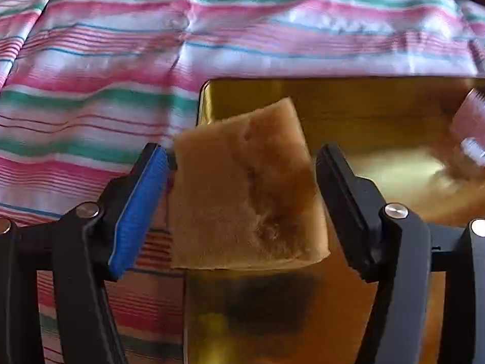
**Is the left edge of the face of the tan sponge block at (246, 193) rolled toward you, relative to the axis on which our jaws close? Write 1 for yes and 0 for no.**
0

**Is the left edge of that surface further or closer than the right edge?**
Further

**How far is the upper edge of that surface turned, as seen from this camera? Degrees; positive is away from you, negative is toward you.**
7

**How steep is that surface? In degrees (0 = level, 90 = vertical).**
18°

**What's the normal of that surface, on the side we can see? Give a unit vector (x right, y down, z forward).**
(-0.23, -0.15, -0.96)

